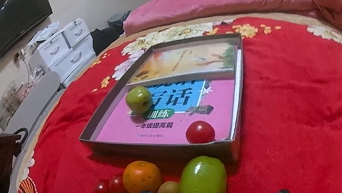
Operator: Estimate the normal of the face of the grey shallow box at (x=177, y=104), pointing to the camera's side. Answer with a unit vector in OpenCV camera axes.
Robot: x=-0.34, y=-0.74, z=-0.58
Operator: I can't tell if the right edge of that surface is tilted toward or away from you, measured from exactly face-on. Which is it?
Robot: toward
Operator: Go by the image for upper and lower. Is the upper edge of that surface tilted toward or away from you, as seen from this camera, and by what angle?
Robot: away by 49 degrees
